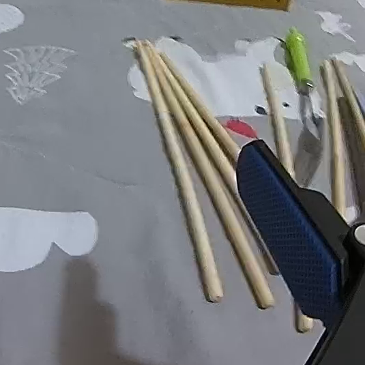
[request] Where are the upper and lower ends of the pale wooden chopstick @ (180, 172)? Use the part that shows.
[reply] (138, 41) and (216, 302)
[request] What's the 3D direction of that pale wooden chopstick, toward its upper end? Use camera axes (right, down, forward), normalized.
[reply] x=-0.23, y=-0.73, z=0.64
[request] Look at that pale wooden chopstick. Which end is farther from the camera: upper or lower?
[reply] Upper.
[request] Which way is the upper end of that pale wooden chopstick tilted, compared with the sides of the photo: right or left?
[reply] Left.
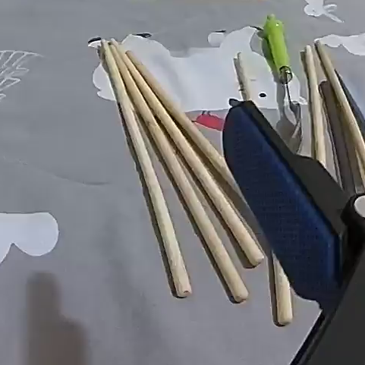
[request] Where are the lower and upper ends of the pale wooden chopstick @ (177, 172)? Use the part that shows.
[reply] (242, 300) and (107, 43)
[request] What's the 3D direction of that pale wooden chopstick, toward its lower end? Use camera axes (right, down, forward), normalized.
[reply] x=0.37, y=0.69, z=-0.63
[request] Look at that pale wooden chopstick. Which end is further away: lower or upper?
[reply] Upper.
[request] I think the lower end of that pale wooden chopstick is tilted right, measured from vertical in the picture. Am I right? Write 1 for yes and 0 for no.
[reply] 1
